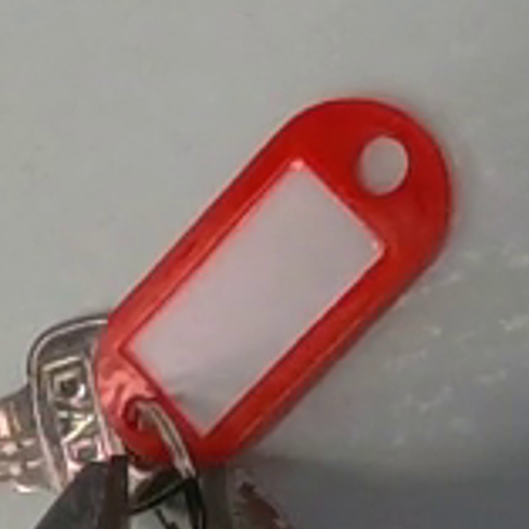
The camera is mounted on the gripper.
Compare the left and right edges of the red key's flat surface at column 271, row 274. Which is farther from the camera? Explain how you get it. Normal (right, down, forward): x=-0.38, y=-0.03, z=-0.93
Result: Left
